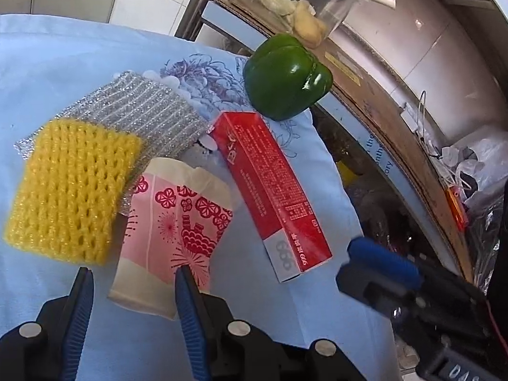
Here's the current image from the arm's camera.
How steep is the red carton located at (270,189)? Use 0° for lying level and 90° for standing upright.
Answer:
1 degree
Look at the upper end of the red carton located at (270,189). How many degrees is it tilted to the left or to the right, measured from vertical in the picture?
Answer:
left by 27 degrees
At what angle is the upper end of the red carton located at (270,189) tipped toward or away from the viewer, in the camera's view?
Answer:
away by 19 degrees
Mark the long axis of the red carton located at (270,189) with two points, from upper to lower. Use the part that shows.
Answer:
(225,110) and (306,271)
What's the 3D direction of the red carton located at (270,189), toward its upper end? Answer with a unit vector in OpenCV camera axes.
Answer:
[-0.43, -0.85, 0.32]
